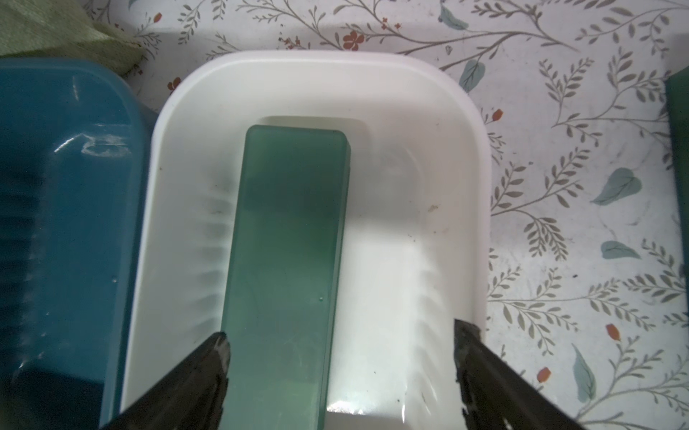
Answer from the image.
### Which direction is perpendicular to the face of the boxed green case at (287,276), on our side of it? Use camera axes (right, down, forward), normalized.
[-0.03, -0.04, -1.00]

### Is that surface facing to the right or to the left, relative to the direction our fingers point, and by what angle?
to the left by 2 deg

